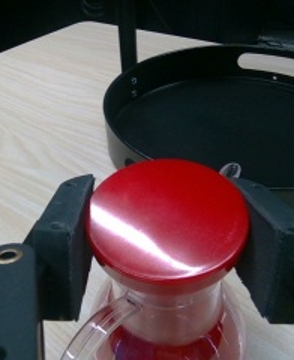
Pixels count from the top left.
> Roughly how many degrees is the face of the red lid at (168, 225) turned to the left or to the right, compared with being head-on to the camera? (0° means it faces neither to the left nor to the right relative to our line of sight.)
3 deg to the right.
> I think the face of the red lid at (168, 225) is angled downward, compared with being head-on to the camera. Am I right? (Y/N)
N
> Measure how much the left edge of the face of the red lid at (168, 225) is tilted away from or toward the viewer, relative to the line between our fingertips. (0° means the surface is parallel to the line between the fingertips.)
3 deg away from the viewer.
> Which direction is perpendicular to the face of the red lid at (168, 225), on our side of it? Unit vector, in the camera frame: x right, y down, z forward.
[-0.01, -0.73, -0.69]
